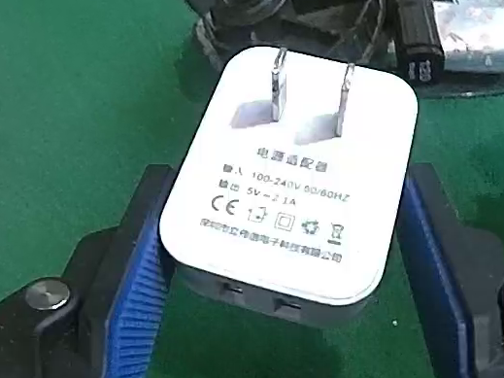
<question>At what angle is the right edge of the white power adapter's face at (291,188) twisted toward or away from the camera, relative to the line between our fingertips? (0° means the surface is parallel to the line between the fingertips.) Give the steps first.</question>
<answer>Normal (right, down, forward): x=-0.06, y=-0.50, z=-0.87
Line between the fingertips: x=1.00, y=0.01, z=-0.04
Result: toward the camera by 2°</answer>
